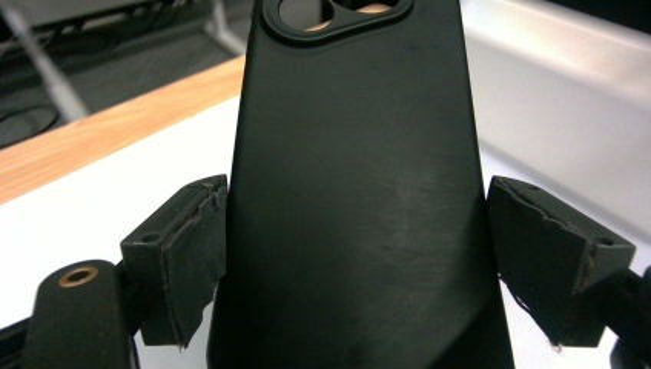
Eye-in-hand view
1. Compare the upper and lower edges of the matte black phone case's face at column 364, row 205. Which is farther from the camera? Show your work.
Normal (right, down, forward): [-0.04, -0.35, -0.94]
Result: The upper edge.
